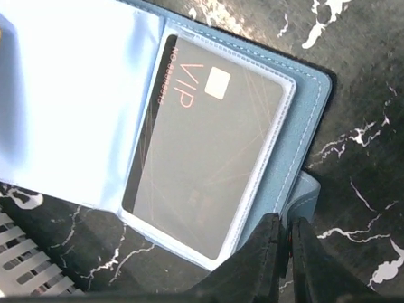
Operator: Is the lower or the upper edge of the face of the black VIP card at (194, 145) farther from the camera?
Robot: the lower edge
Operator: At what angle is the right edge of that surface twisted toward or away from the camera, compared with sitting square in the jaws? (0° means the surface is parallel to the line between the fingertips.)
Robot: 13° toward the camera
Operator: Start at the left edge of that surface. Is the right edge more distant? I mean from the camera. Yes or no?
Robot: no
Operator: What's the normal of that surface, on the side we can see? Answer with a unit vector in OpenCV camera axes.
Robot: (-0.42, 0.18, -0.89)
